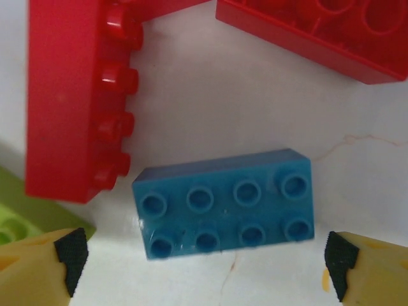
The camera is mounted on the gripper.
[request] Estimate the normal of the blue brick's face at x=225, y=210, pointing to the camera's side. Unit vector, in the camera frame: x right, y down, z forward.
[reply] [-0.02, 0.18, -0.98]
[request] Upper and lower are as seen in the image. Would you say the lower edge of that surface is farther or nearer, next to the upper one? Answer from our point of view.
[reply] Farther
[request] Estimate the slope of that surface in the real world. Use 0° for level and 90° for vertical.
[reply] 2°
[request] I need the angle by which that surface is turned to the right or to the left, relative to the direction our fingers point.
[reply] To the left by 1°
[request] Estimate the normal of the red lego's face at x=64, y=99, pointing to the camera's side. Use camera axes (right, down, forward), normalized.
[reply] [0.00, 0.19, -0.98]
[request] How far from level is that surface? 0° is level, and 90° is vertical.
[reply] 0°
